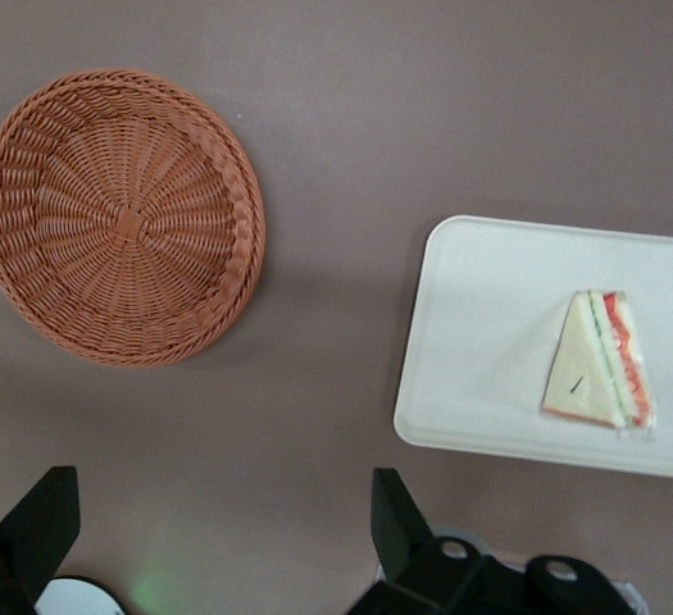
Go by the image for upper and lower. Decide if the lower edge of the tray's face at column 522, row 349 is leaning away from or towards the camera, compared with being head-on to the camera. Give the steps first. Normal (right, down, forward): (0.05, 0.26, -0.96)
Result: Away
